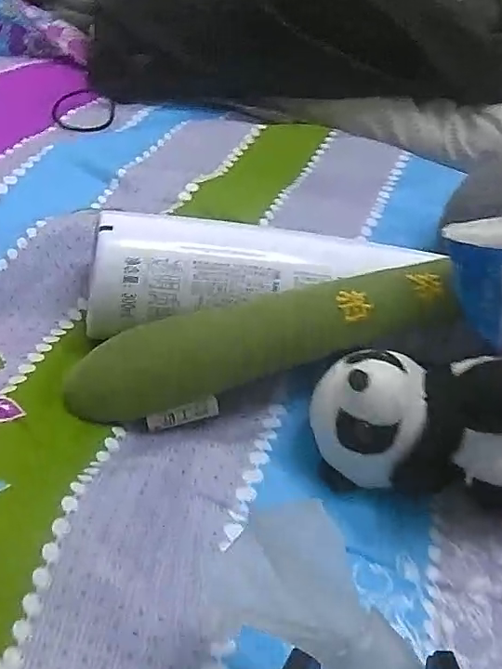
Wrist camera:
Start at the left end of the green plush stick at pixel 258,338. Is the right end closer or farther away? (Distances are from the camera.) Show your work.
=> Ends: right 456,285; left 64,403
Axis, left to right (right, down, forward): [0.94, -0.27, 0.22]
Result: Farther away.
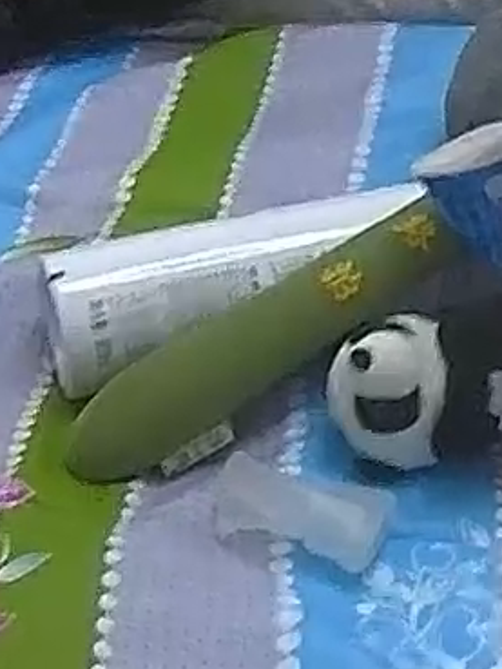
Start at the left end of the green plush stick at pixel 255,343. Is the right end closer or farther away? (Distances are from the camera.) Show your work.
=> Ends: right 448,225; left 65,465
Axis, left to right (right, down, forward): [0.84, -0.52, 0.19]
Result: Farther away.
